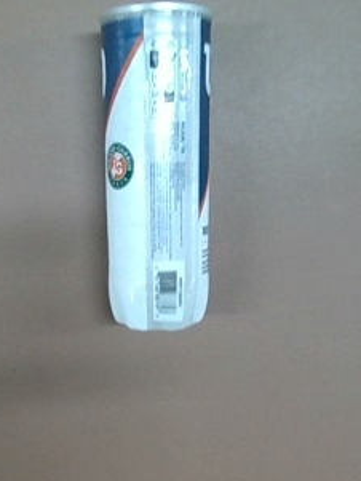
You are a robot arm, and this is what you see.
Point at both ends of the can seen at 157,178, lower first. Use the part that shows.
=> 160,330 and 154,2
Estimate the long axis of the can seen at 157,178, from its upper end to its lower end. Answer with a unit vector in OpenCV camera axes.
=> (0.01, 0.99, 0.12)
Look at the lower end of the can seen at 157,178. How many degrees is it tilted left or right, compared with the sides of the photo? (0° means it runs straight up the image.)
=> 1° right.
